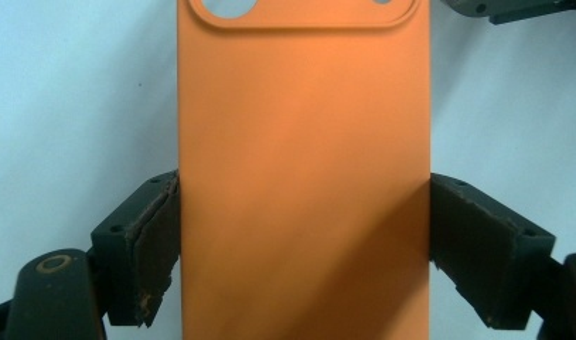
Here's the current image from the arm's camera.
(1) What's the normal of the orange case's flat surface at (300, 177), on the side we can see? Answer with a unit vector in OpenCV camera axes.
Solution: (0.06, 0.03, -1.00)
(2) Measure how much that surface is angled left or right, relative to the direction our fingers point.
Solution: 1 deg right
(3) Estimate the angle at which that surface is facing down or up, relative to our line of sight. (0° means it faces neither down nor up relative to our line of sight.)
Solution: 3 deg down
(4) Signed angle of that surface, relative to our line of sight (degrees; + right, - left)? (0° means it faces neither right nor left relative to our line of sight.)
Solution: 6
